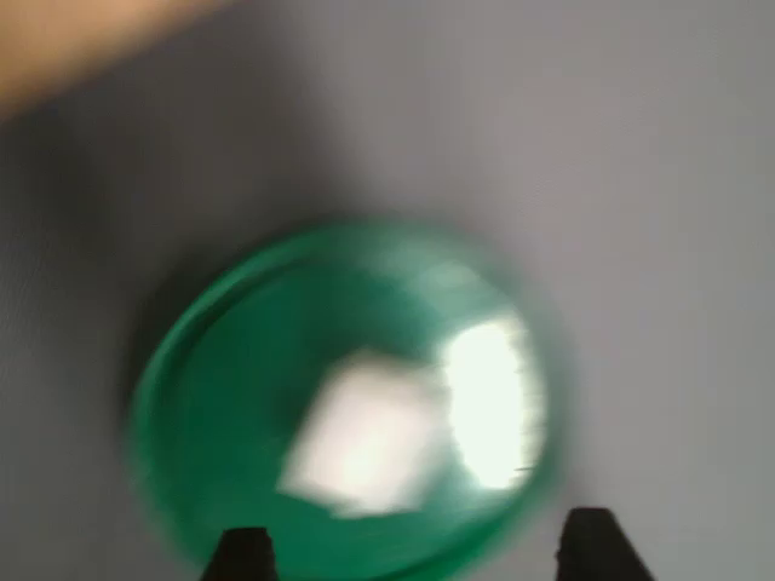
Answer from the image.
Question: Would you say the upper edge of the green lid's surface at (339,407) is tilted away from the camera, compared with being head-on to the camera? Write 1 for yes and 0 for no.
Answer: 0

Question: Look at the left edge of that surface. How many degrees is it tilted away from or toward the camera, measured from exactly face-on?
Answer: 4 deg toward the camera

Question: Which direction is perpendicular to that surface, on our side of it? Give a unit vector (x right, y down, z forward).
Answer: (0.13, 0.30, -0.95)

